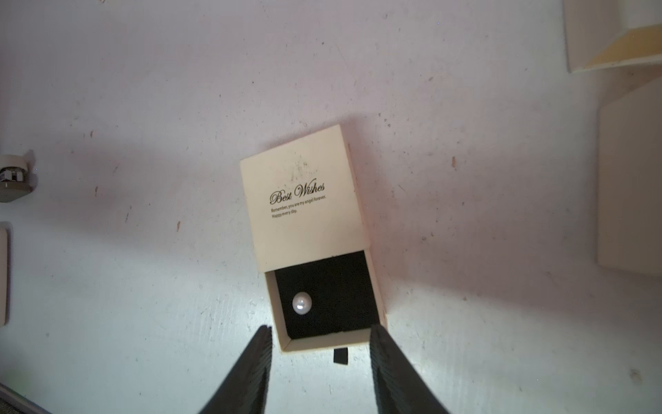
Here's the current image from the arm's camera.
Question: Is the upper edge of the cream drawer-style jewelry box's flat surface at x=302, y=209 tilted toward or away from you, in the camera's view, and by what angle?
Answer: away by 6°

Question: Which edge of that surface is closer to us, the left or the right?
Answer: right

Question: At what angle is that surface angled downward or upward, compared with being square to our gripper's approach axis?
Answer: up by 33°

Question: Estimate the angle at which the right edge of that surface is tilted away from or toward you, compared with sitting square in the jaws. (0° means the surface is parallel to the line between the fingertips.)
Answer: toward by 15°

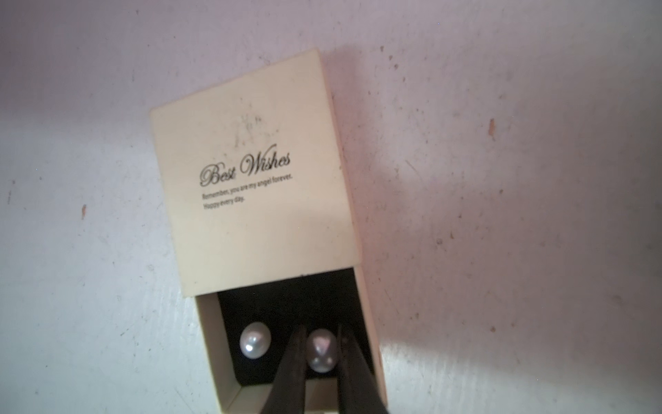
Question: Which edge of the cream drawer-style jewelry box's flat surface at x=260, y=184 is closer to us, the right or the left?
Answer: right

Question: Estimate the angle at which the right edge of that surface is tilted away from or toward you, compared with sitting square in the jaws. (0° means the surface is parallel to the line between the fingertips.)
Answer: toward by 11°

